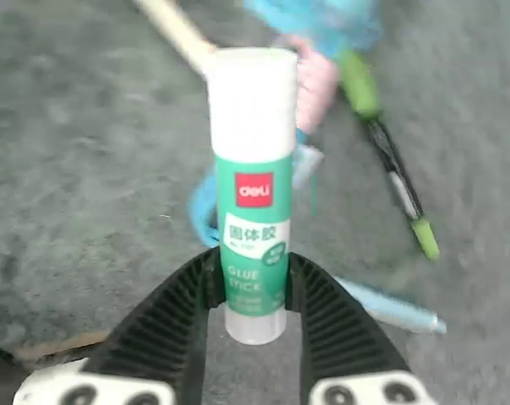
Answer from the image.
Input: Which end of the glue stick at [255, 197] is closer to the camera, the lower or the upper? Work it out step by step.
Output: Ends: lower [255, 344]; upper [254, 48]
Axis, upper to lower (right, down, forward): [0.00, 0.87, 0.50]
Result: The upper end.
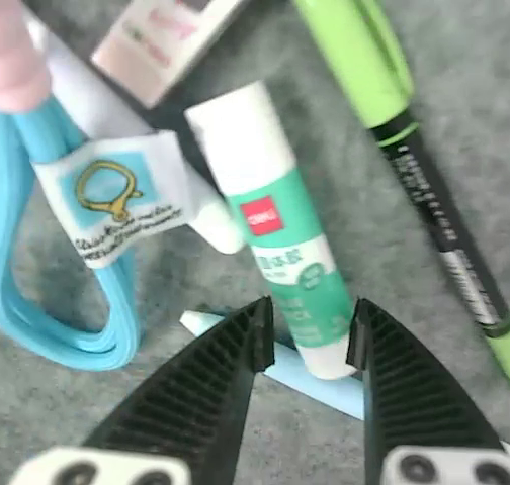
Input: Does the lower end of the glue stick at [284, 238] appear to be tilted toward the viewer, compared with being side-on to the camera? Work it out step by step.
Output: Ends: lower [344, 376]; upper [223, 95]
Axis, upper to lower (right, down, forward): [0.39, 0.85, 0.35]
Result: No.
